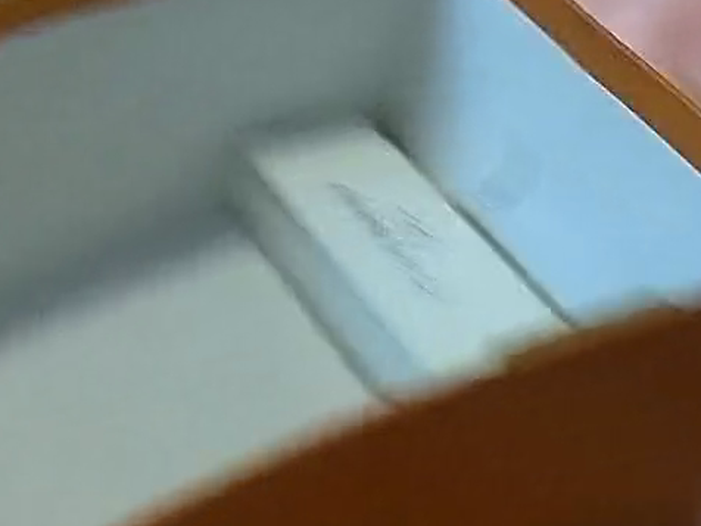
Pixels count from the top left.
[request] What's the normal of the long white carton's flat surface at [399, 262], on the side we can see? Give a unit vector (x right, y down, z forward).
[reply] [0.10, -0.77, -0.62]
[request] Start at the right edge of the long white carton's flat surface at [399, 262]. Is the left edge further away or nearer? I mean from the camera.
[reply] Nearer
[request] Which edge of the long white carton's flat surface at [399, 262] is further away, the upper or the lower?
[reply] Upper
